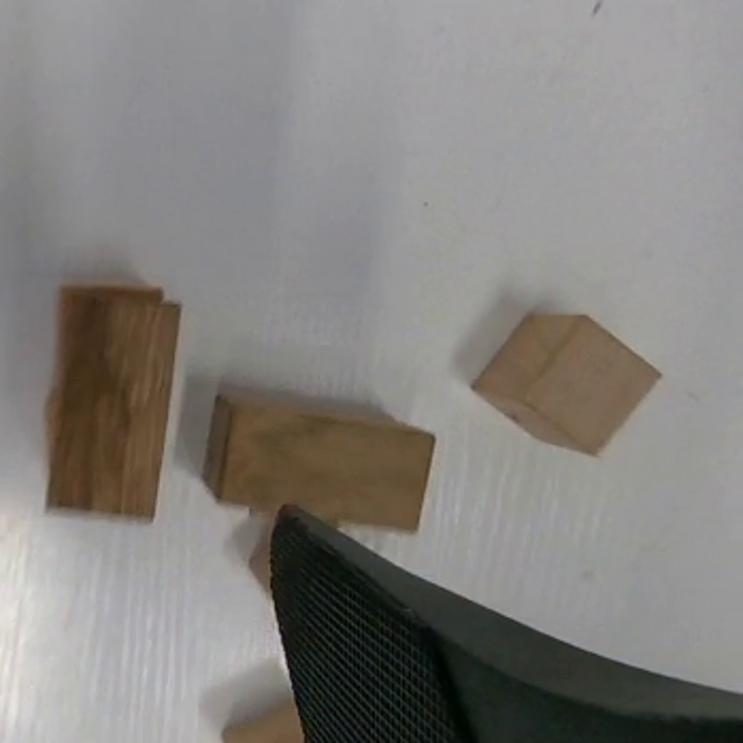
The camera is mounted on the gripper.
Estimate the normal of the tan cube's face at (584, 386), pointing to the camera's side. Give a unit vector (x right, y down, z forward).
[0.32, 0.09, -0.94]
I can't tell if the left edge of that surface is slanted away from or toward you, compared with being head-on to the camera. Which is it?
toward
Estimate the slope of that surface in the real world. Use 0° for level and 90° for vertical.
1°
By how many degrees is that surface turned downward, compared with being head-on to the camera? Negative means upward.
7
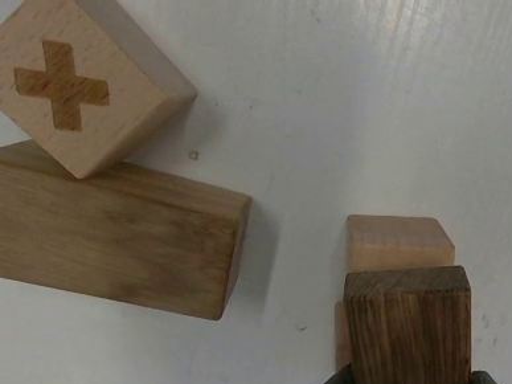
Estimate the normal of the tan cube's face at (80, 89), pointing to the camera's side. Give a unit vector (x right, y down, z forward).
[-0.12, 0.23, -0.96]
